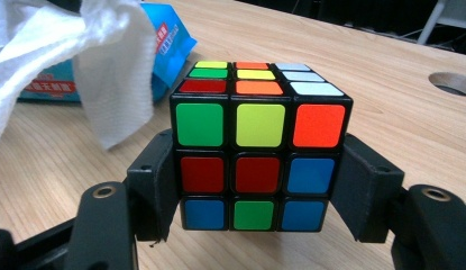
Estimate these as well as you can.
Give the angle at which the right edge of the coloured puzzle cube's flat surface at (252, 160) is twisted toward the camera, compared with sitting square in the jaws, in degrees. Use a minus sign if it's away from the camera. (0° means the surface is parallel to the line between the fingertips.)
-1

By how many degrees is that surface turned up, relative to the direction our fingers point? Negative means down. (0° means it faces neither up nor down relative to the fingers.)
-10

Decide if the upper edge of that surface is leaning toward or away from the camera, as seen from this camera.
Toward.

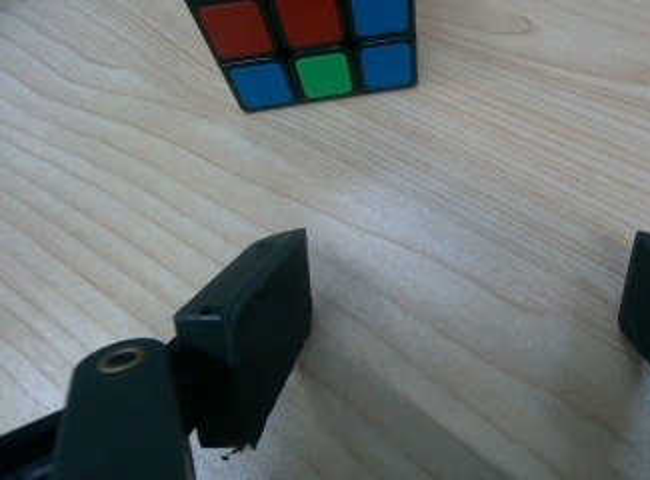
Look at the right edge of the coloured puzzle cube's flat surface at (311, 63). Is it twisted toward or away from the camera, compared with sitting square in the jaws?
Away.

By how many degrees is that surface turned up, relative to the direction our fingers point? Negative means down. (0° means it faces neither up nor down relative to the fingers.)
-42

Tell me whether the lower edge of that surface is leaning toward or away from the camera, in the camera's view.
Away.

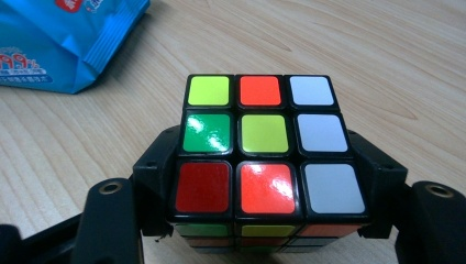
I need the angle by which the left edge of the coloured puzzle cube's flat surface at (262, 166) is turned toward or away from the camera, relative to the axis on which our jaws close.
Away by 2°.

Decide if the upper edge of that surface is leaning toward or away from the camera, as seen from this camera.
Away.

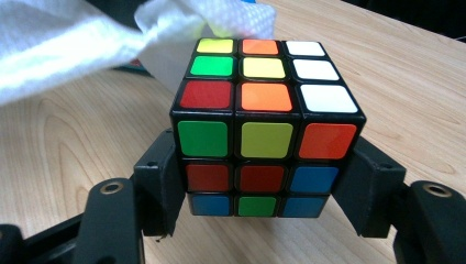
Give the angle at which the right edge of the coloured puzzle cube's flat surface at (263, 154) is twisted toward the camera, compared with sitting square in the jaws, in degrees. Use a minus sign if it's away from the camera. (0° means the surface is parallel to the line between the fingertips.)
1

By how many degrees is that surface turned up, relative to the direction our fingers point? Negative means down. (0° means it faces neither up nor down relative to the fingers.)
-20

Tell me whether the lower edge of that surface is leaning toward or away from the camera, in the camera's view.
Away.

